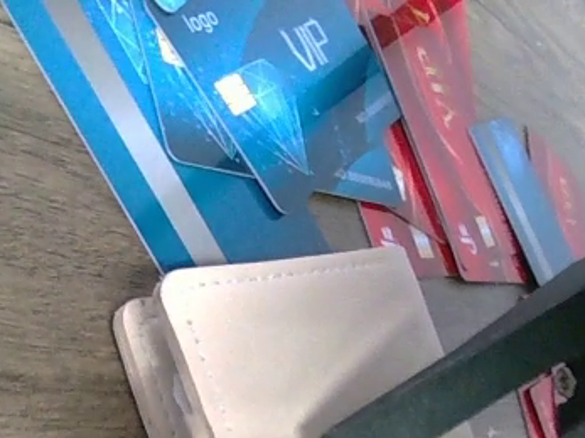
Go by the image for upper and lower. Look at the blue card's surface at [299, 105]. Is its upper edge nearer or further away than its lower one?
Further away.
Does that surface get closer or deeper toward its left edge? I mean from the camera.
Closer.
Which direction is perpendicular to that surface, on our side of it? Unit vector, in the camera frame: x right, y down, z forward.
x=0.71, y=-0.42, z=-0.56
